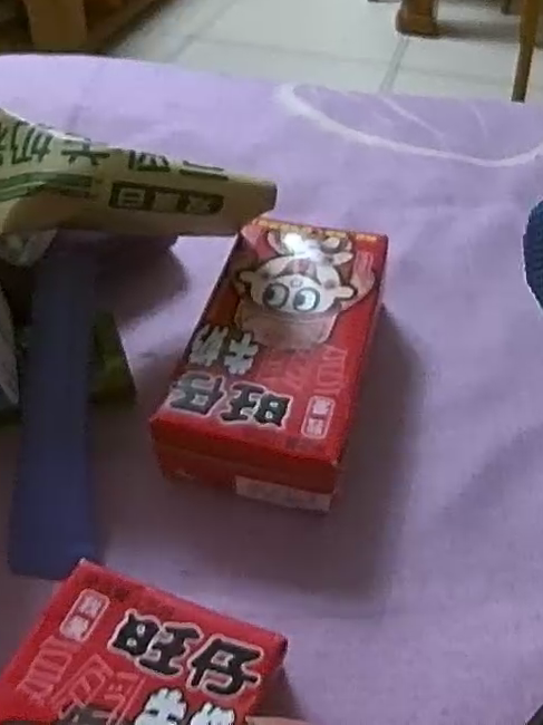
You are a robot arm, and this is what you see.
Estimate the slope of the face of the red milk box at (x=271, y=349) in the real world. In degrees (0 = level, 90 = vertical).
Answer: 4 deg
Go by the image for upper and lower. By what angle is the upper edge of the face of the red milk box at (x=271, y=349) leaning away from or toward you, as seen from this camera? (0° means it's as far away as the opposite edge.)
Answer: 34 deg away from me
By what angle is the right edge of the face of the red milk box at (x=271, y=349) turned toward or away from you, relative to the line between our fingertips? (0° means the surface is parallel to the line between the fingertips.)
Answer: 1 deg away from me
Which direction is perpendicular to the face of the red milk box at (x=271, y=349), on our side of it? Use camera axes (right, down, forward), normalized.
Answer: [0.05, -0.54, -0.84]
